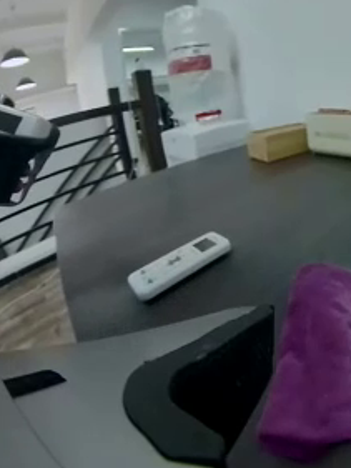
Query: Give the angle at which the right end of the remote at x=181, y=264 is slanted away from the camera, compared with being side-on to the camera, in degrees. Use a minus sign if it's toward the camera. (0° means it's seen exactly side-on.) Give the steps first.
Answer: Ends: right x=227, y=238; left x=131, y=291
Axis, left to right (right, down, forward): (0.88, -0.43, 0.22)
Result: 11
